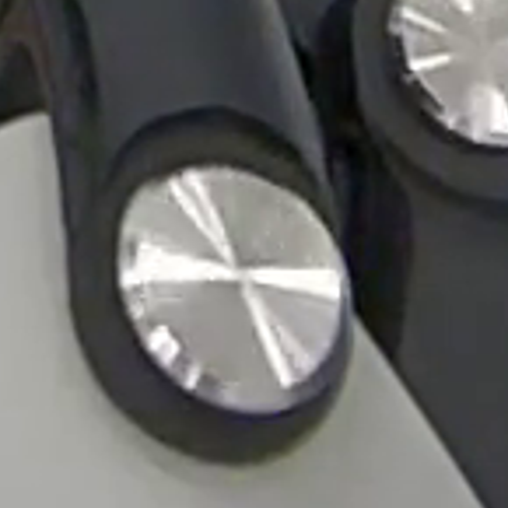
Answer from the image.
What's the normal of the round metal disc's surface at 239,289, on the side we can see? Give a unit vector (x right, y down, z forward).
(0.28, -0.52, -0.81)

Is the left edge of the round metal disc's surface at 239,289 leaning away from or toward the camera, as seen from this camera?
Toward the camera

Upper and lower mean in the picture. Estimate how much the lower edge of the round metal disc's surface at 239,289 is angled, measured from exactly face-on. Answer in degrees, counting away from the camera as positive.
-32

